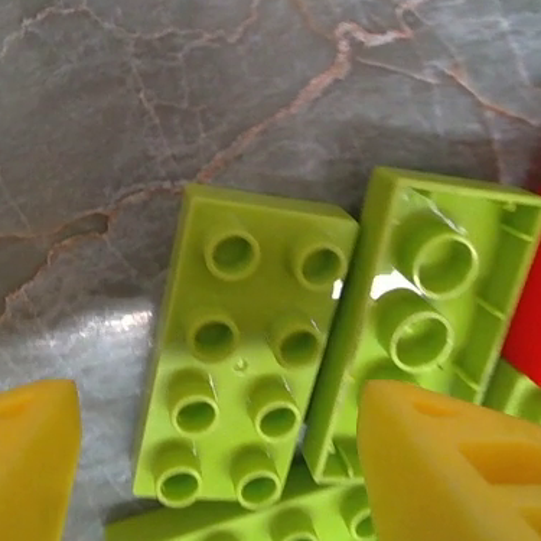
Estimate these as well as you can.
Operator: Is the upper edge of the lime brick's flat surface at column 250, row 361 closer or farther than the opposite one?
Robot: closer
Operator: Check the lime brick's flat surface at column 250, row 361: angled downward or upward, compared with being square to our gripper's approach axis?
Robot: upward
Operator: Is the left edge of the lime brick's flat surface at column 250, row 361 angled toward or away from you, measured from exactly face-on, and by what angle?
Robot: toward me by 15 degrees
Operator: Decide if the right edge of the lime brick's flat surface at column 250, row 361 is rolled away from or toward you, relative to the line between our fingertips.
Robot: away from me
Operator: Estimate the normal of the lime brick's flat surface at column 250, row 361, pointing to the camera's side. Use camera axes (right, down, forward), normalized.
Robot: (0.25, 0.42, -0.88)
